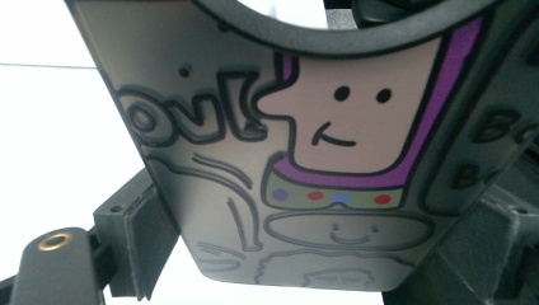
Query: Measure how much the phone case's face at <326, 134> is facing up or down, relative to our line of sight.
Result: Down by 38 deg
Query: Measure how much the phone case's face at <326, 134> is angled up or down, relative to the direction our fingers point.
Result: Down by 25 deg
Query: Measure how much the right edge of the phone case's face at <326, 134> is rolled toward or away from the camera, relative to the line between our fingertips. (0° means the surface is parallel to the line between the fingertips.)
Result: Toward the camera by 5 deg
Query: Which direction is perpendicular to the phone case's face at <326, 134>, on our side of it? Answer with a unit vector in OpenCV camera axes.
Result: (-0.09, 0.67, -0.74)
